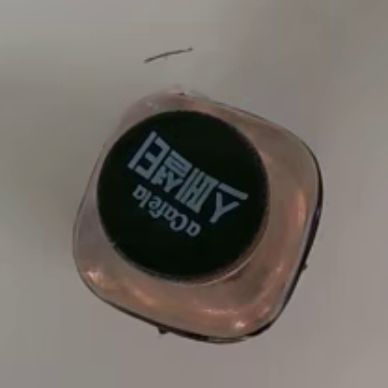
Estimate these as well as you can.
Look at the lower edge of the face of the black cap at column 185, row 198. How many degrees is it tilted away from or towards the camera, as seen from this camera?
5 degrees towards
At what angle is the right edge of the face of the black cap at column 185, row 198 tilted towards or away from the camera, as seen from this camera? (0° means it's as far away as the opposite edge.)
5 degrees towards
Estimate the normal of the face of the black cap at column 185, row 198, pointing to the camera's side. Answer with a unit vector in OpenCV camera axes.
x=-0.08, y=-0.09, z=-0.99
